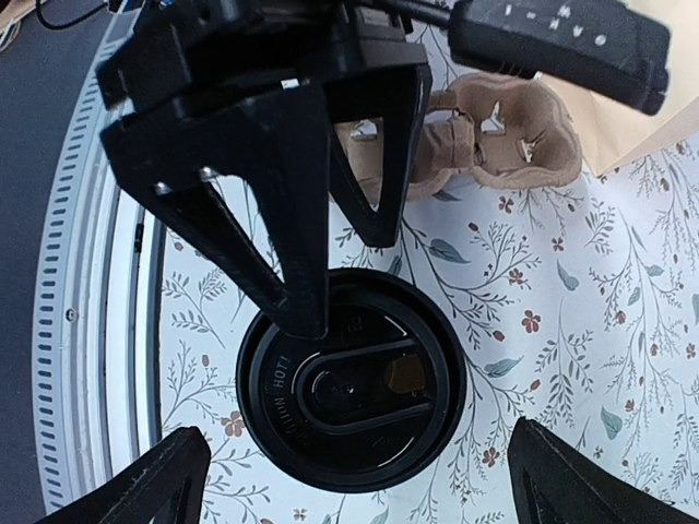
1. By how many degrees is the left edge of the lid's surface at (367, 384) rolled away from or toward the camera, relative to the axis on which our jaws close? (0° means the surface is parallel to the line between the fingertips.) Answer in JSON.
{"direction": "toward", "degrees": 1}
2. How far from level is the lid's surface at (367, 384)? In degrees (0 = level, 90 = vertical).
2 degrees
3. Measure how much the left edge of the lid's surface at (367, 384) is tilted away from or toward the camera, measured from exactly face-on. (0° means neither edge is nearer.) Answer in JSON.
{"direction": "toward", "degrees": 2}
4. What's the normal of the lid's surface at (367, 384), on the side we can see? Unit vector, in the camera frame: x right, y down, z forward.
[-0.01, -0.19, -0.98]
